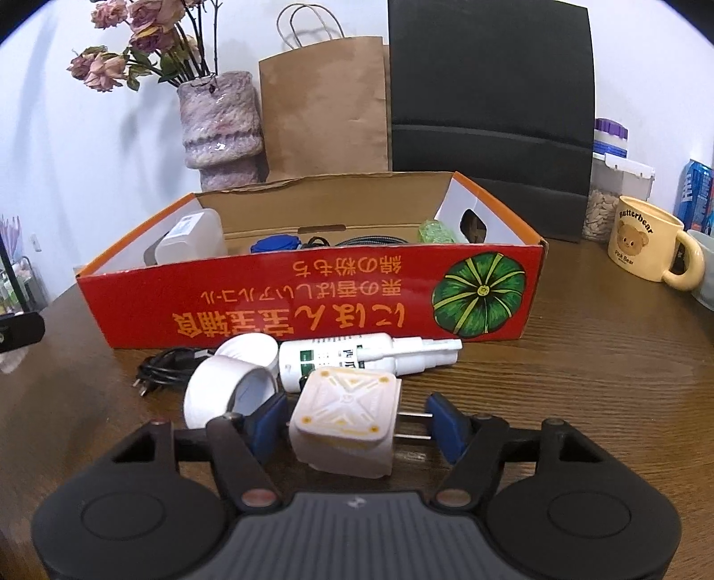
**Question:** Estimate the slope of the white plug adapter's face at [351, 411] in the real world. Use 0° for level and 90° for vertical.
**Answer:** 2 degrees

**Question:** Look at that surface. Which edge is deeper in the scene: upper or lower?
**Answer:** upper

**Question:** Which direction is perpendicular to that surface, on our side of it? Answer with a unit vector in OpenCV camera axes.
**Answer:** [-0.04, -0.85, -0.53]

